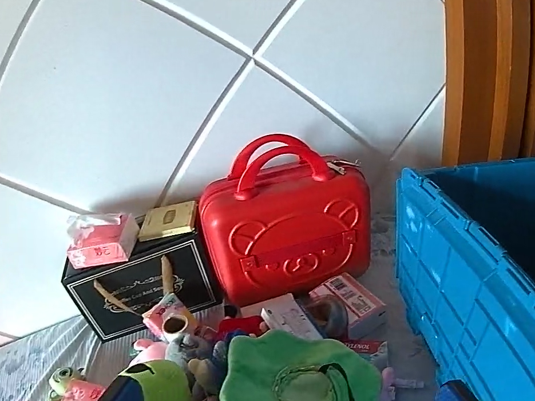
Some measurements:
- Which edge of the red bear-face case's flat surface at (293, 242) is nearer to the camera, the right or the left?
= Left.
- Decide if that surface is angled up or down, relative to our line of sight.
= Down.
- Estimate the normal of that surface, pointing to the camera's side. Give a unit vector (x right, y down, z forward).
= [0.19, 0.39, -0.90]
